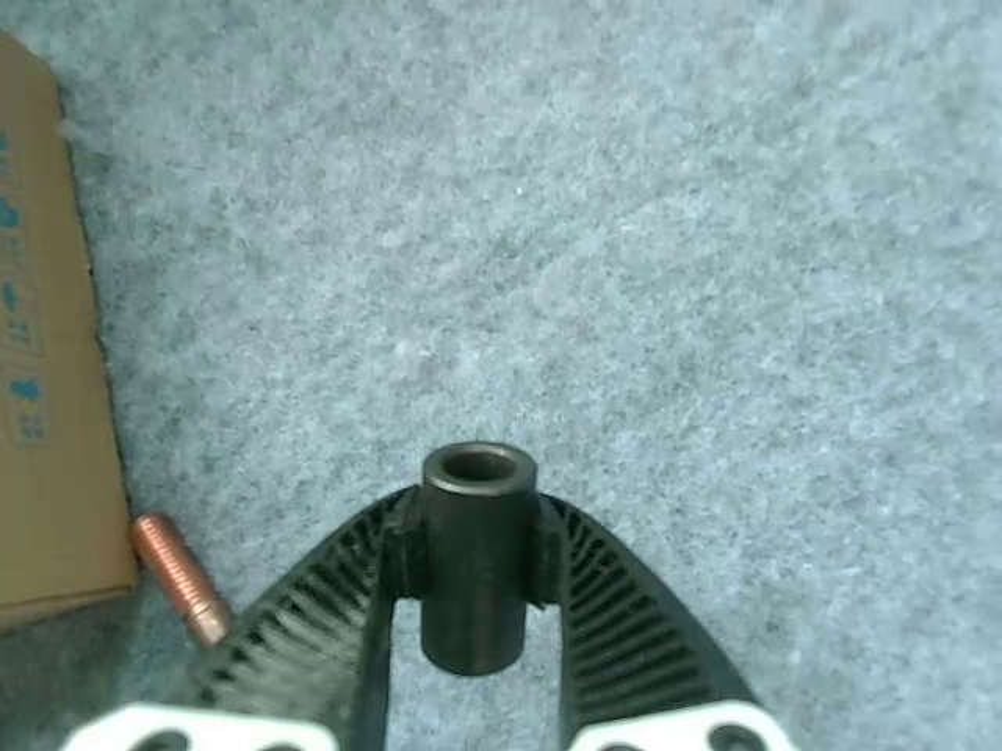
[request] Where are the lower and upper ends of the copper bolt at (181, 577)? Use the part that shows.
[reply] (220, 638) and (142, 515)
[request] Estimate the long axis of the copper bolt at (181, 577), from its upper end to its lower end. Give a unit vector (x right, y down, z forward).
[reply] x=0.64, y=0.69, z=-0.33
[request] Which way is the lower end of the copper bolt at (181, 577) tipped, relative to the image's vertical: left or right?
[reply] right
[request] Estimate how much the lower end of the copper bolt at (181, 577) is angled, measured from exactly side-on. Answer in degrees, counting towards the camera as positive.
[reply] 22
